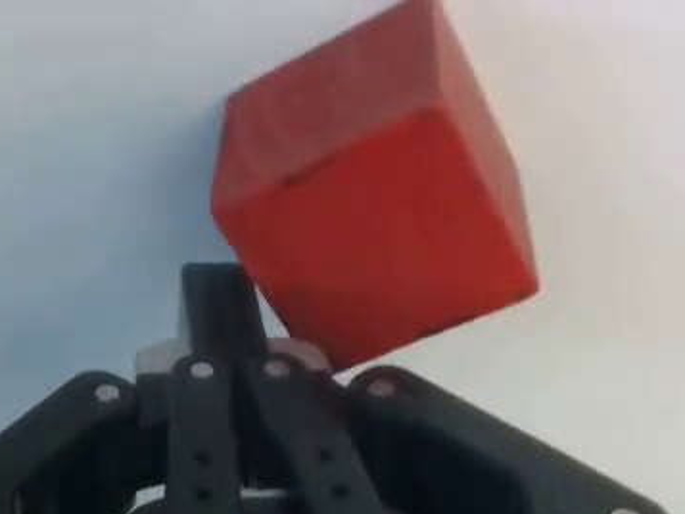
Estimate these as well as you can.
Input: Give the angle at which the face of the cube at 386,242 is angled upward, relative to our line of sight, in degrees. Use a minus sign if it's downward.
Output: -35
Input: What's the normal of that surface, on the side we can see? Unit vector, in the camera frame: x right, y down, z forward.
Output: [-0.03, 0.58, -0.82]
